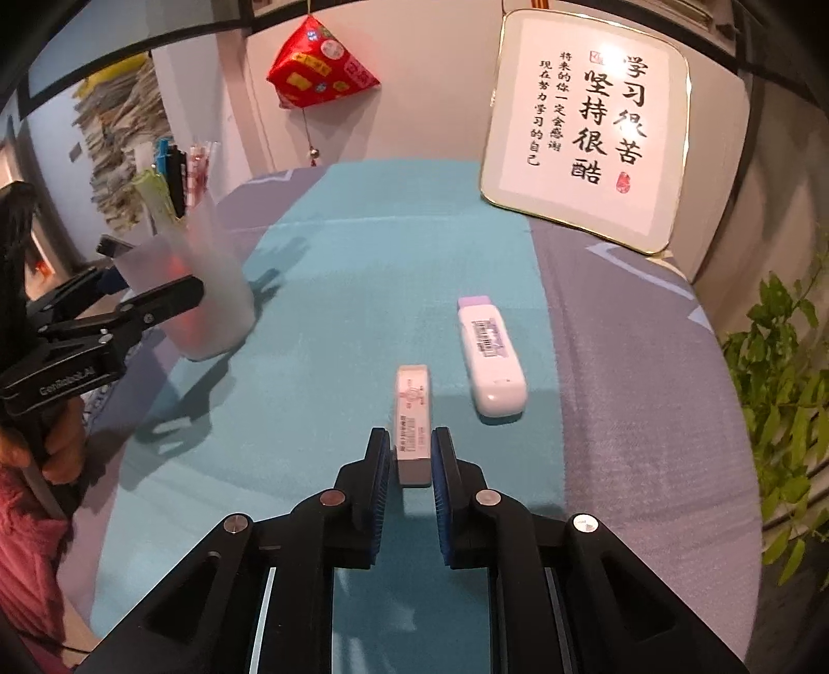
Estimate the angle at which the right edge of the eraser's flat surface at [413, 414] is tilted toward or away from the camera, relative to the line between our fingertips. 6° toward.
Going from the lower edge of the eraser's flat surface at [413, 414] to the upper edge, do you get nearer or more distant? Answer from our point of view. More distant.
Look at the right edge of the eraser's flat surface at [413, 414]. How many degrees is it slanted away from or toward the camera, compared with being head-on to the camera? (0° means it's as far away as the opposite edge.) 6° toward.
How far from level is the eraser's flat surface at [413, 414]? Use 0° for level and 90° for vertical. 7°.
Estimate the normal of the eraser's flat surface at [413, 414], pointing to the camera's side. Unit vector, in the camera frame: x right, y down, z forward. [-0.09, -0.73, -0.67]
